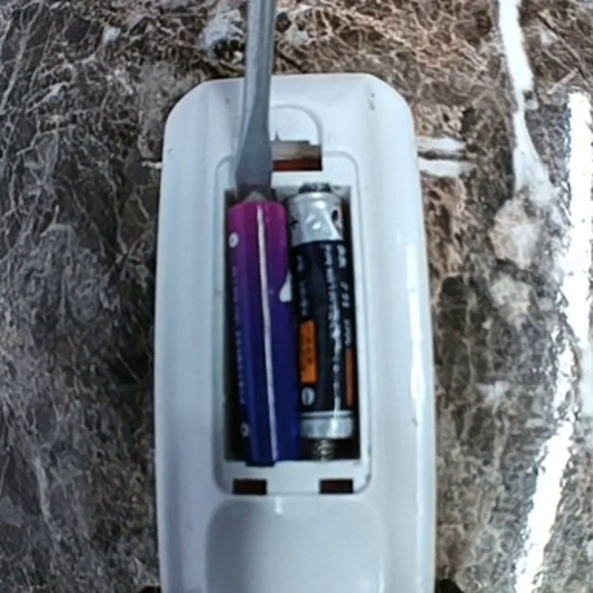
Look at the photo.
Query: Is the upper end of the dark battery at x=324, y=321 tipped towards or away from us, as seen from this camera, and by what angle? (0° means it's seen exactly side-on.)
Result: away by 8°
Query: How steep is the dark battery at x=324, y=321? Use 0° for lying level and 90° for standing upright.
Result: 7°
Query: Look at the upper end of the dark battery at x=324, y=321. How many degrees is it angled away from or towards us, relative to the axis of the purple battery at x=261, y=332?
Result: away by 1°
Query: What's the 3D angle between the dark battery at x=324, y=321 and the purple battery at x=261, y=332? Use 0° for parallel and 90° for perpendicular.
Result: 1°
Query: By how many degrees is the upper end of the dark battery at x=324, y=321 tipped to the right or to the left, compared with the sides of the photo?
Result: left by 4°
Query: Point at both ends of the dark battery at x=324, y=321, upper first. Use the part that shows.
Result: x=313, y=185 and x=333, y=457
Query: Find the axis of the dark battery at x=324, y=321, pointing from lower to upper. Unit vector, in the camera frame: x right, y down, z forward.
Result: x=-0.07, y=-0.98, z=0.18
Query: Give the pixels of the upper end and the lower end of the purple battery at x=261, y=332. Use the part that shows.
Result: x=256, y=200 and x=268, y=464
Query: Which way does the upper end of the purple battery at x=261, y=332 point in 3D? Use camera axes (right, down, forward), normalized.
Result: x=-0.06, y=-0.98, z=0.17
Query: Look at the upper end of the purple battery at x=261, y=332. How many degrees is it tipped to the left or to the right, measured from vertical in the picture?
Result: left by 3°
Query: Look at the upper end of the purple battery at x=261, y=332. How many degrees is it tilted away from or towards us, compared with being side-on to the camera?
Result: away by 6°
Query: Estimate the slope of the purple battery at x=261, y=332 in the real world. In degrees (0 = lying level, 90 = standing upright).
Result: 7°
